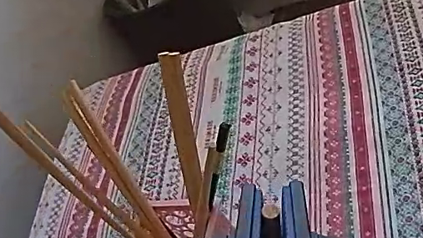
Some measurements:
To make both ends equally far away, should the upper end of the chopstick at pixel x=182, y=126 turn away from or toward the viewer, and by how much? turn it 17° away from the viewer
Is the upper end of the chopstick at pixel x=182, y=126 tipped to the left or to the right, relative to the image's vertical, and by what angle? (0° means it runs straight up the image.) 12° left
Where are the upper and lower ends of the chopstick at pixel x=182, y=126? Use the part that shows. x=167, y=52 and x=198, y=200
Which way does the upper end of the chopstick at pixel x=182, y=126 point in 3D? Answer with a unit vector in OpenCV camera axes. x=-0.18, y=-0.94, z=-0.28
